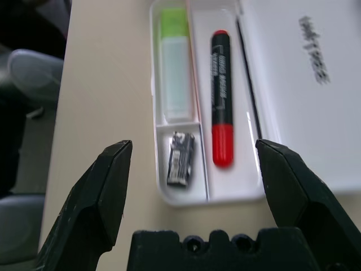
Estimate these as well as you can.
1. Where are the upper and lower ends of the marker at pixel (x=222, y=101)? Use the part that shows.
(x=221, y=29) and (x=222, y=166)
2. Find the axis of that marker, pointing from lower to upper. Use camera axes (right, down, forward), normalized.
x=0.04, y=-0.97, z=0.26
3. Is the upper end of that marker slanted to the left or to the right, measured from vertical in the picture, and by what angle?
0°
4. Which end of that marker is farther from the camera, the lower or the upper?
upper
